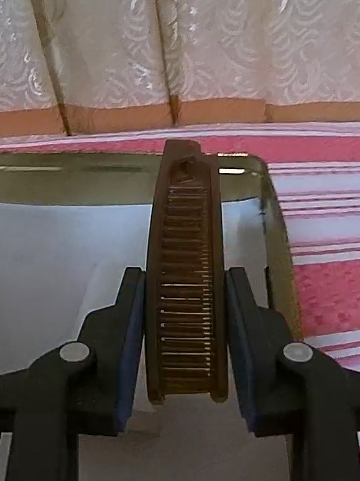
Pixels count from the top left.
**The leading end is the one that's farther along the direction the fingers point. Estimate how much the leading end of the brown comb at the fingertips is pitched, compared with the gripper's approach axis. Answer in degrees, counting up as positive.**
34

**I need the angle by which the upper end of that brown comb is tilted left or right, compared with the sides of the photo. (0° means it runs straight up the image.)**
Right by 1°.

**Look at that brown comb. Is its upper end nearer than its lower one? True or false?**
False.

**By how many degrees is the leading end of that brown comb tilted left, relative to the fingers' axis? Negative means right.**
-1

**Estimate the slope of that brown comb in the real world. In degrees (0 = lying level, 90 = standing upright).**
17°.

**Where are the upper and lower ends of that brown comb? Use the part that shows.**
(x=185, y=139) and (x=183, y=403)

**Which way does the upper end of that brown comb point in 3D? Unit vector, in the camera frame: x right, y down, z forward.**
x=0.02, y=-0.85, z=0.53

